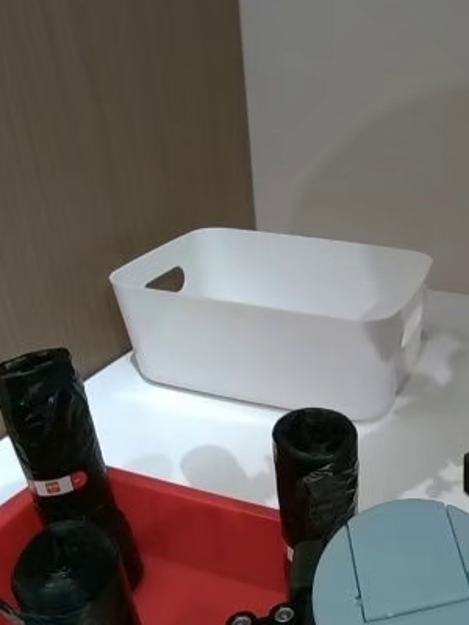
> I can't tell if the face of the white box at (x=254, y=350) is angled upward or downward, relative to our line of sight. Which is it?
Down
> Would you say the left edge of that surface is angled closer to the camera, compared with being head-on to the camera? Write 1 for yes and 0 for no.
0
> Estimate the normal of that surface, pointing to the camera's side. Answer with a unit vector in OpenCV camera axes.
[-0.47, 0.45, -0.76]
